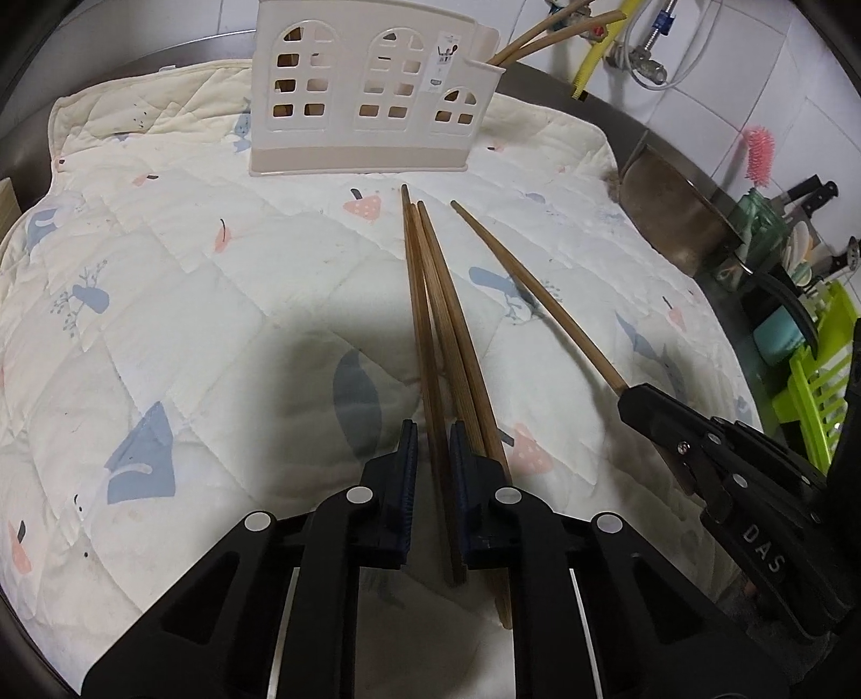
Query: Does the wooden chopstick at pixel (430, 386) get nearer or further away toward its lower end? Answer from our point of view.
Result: nearer
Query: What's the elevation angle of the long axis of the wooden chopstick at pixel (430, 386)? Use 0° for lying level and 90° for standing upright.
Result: 1°
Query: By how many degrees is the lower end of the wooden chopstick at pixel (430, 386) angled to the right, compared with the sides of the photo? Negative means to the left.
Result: 8
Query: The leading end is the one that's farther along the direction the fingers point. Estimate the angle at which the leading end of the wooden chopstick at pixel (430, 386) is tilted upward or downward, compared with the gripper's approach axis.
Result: upward by 43°
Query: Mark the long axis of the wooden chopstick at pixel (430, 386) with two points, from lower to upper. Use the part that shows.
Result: (458, 585) and (404, 184)
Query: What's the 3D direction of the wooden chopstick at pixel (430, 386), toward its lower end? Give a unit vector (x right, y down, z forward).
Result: [0.12, 0.85, -0.51]
